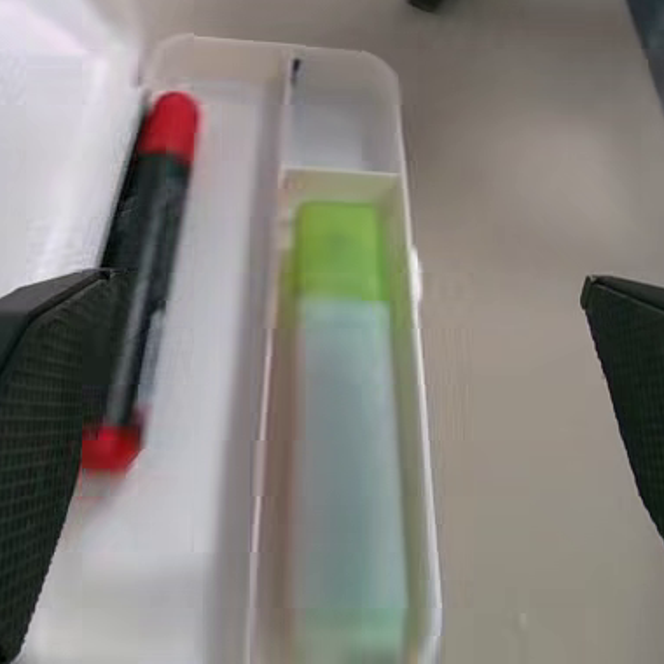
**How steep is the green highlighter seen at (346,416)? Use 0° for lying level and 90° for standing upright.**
0°

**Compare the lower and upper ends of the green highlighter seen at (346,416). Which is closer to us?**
the lower end

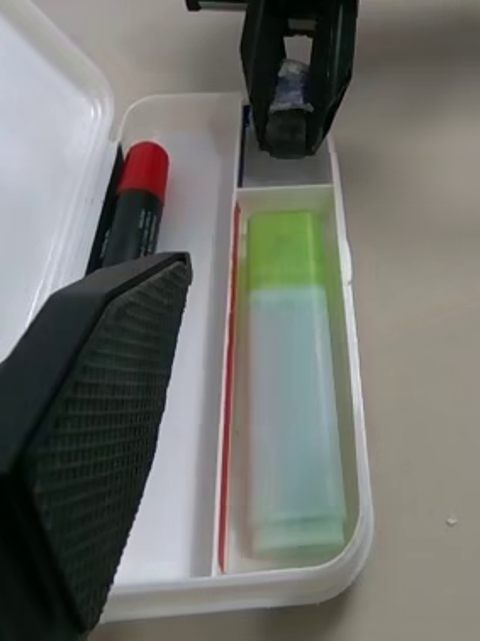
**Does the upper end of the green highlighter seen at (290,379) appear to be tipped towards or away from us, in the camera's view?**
away from us

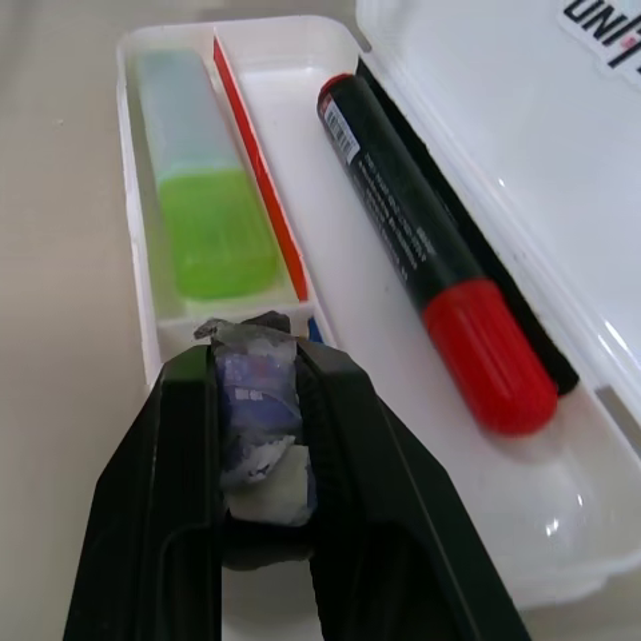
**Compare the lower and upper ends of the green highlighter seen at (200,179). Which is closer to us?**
the lower end

